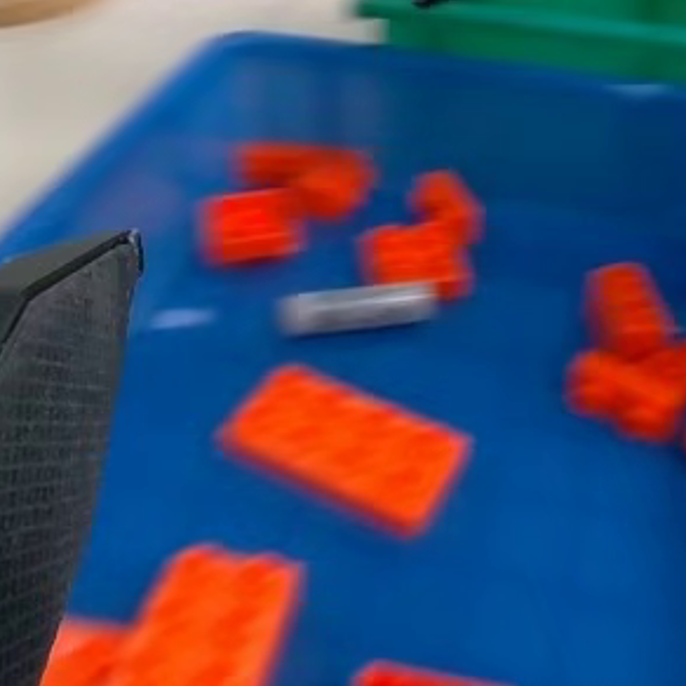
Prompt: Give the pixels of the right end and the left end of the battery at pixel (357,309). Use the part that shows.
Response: (437,300) and (278,318)

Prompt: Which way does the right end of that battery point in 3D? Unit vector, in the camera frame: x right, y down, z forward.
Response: (0.99, -0.11, 0.11)

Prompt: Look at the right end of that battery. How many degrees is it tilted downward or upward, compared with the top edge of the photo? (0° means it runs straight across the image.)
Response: 6° upward.

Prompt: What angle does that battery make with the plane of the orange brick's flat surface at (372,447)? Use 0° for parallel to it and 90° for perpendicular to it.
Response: 4°.

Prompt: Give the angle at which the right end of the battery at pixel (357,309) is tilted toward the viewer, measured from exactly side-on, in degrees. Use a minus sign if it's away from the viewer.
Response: -8

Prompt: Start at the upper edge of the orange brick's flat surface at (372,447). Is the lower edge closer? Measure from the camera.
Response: Yes.

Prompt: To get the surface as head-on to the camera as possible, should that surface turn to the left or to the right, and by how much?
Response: Turn it 3° to the right.

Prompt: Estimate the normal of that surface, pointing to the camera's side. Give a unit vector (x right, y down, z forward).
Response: (-0.06, -0.70, -0.71)

